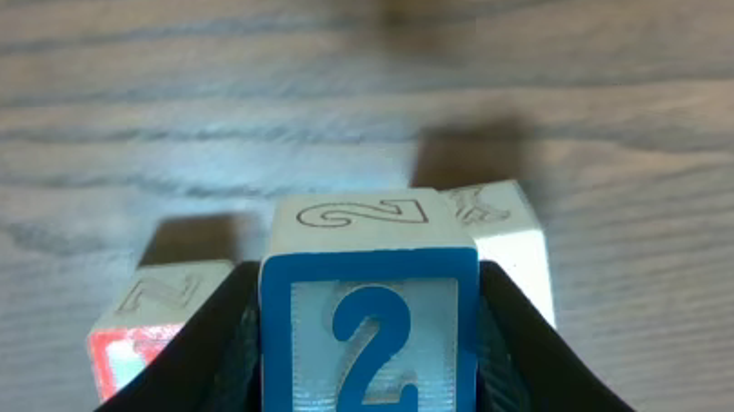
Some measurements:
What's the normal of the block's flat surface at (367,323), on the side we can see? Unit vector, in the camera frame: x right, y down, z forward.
[0.07, 0.26, -0.96]

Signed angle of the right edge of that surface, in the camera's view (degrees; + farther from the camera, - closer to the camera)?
5

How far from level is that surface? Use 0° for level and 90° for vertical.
12°

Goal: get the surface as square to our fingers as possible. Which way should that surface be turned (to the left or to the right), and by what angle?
Turn it 4° left

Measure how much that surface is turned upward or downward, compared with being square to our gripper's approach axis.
23° up

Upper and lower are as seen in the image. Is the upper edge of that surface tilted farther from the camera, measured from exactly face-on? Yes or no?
No

